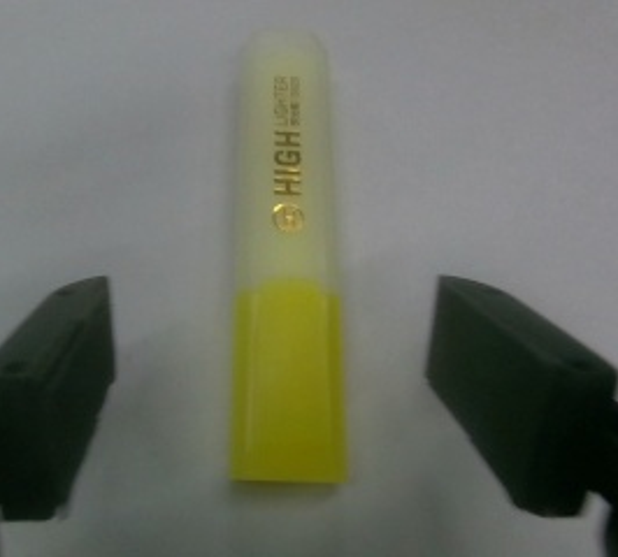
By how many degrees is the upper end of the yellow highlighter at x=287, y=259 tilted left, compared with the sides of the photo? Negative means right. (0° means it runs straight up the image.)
-1

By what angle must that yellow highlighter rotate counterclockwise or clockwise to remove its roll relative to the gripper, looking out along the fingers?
Turn it counterclockwise by 4°.

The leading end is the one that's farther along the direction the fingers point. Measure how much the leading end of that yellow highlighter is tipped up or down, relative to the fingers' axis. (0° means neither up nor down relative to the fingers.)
Up by 52°.

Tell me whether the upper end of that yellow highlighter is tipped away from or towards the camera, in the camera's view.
Away.

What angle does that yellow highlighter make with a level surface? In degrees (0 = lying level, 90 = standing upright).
2°.

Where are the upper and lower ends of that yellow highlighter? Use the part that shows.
x=289, y=30 and x=283, y=481

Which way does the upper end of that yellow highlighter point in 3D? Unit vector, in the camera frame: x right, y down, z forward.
(0.00, -0.94, 0.35)

